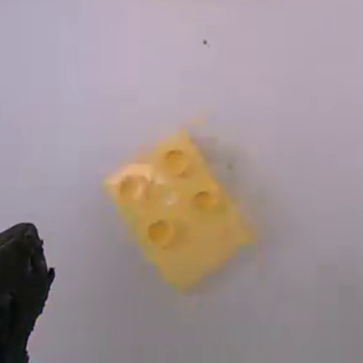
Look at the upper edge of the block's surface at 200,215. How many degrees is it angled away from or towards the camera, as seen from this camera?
Towards the camera by 13°.

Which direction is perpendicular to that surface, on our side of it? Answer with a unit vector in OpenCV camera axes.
(0.07, 0.16, -0.98)

